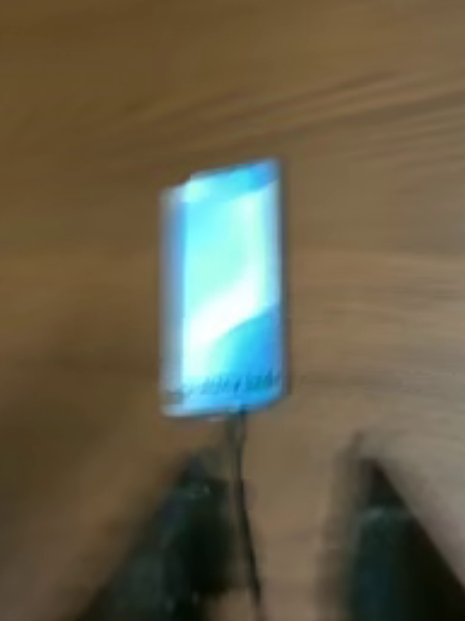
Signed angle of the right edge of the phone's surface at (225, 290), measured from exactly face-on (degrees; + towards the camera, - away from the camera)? 31
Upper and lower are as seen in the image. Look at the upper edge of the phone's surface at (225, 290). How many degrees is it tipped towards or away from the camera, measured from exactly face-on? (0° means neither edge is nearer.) 12° away from the camera
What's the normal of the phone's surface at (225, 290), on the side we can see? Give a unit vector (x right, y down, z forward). x=-0.51, y=-0.15, z=-0.85
